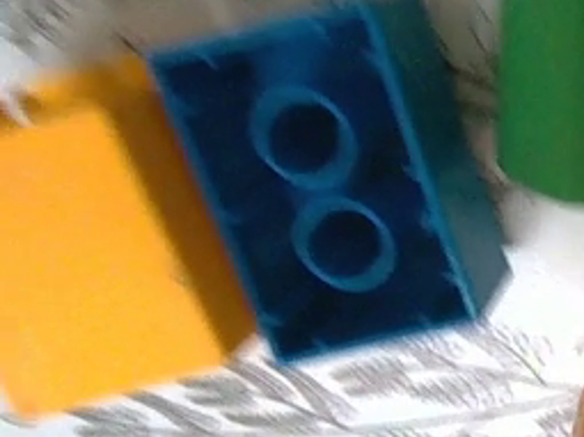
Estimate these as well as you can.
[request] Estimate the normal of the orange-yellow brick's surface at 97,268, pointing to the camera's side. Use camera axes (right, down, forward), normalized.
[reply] x=-0.38, y=0.32, z=-0.87
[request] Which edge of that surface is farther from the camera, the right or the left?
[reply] left
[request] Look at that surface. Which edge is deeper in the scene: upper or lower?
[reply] lower
